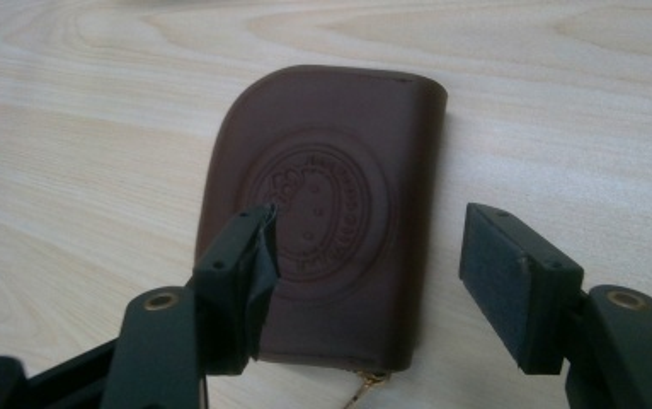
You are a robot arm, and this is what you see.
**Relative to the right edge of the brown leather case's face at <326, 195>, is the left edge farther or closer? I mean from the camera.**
farther

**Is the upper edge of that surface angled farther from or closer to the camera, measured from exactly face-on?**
farther from the camera

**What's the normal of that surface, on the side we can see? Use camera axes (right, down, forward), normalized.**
[-0.37, -0.14, -0.92]

